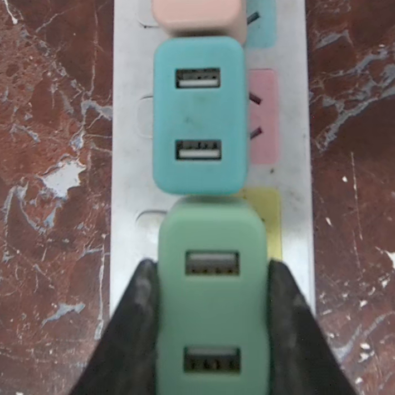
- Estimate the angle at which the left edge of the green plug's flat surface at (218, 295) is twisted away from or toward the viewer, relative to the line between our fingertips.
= Away from the viewer by 3 degrees
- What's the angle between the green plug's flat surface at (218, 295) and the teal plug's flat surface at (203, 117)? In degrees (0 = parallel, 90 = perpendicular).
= 6 degrees
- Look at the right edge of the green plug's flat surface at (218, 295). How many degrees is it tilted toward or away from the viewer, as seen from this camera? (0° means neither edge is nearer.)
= Toward the viewer by 1 degree
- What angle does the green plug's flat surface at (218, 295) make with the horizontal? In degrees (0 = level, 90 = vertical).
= 6 degrees
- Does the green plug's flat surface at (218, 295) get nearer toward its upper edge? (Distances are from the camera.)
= Yep
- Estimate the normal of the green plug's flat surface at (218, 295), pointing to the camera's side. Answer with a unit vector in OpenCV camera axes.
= (-0.06, 0.15, -0.99)
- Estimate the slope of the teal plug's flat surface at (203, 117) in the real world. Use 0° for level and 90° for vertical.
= 2 degrees
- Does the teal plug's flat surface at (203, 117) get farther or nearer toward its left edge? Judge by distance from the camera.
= Farther
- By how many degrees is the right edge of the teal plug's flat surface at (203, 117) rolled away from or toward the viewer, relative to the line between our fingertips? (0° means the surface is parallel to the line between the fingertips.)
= Toward the viewer by 8 degrees
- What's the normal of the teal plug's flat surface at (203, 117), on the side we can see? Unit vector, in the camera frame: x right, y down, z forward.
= (-0.16, 0.18, -0.97)
